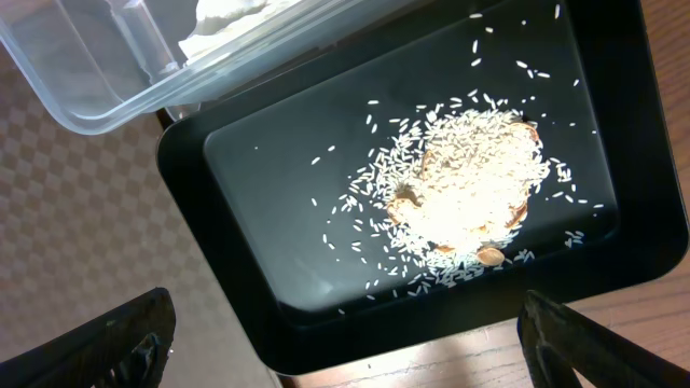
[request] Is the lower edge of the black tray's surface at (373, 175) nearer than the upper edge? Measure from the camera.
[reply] No
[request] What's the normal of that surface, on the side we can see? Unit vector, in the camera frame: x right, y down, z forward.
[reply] (-0.11, 0.26, -0.96)
